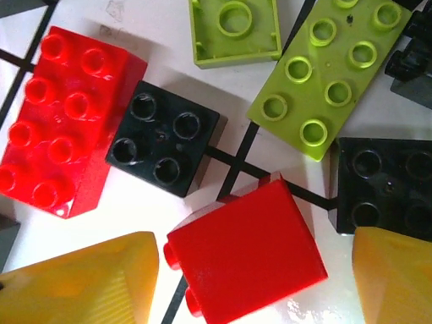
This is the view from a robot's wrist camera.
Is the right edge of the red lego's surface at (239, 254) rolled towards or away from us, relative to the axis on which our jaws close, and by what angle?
5 deg towards.

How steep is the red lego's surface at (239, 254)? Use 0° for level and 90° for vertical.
2 deg.

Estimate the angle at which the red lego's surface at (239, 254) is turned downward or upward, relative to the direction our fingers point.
32 deg up.

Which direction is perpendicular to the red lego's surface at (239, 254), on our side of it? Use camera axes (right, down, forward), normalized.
x=-0.19, y=0.02, z=-0.98

